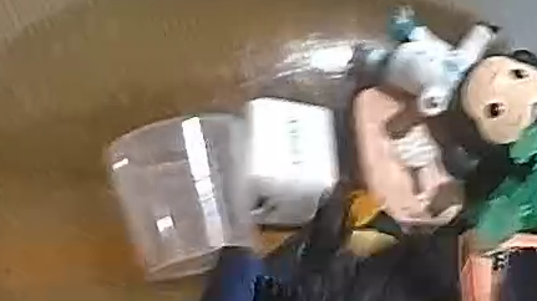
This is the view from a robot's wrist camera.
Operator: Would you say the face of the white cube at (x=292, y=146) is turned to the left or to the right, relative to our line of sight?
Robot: Right.
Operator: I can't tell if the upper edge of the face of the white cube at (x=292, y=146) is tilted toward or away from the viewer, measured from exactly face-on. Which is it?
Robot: Away.
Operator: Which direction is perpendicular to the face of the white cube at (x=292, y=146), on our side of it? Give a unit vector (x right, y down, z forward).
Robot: [0.33, -0.44, -0.83]
